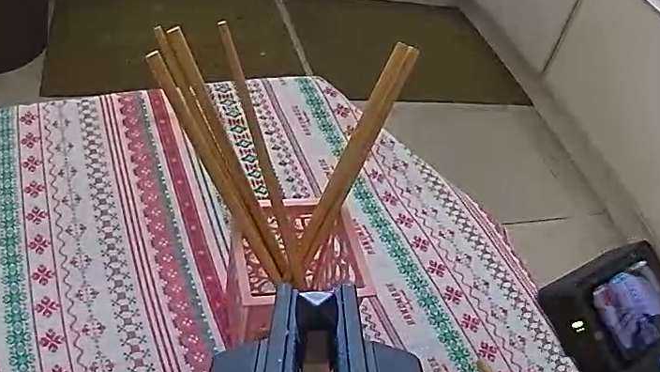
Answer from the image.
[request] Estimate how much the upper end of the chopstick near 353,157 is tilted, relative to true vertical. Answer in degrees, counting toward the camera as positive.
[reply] -37
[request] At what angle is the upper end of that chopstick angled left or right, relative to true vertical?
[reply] right by 8 degrees
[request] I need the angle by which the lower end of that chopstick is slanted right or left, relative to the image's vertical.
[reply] left by 26 degrees
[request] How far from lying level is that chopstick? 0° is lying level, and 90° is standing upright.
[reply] 52 degrees
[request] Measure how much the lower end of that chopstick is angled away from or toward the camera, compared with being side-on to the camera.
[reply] away by 4 degrees
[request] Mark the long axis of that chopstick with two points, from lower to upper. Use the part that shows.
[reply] 298,269 and 408,45
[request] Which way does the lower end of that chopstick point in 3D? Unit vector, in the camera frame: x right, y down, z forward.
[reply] x=-0.44, y=0.89, z=0.12
